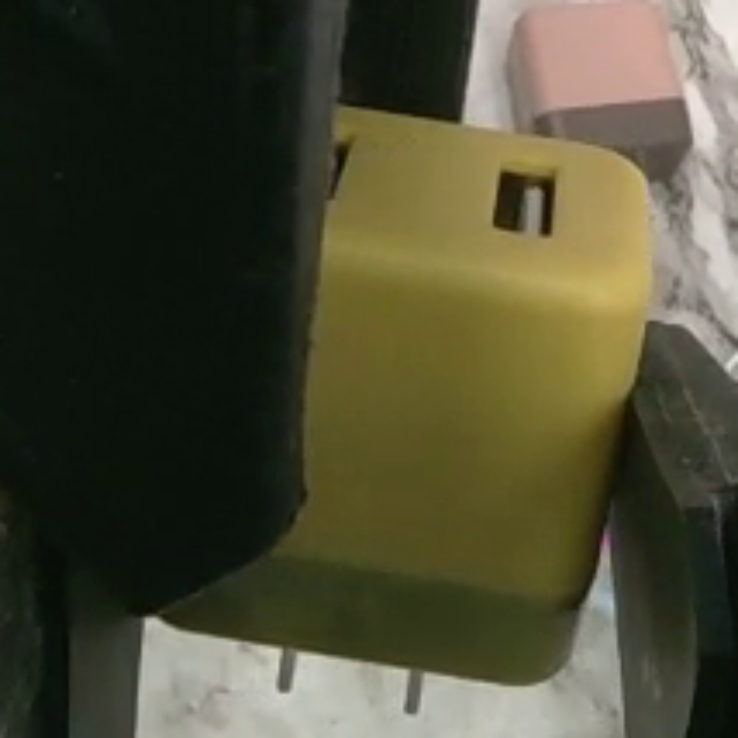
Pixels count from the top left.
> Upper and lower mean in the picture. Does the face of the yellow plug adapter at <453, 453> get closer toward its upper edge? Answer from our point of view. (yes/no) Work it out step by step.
Normal (right, down, forward): (-0.10, 0.50, -0.86)
Result: yes
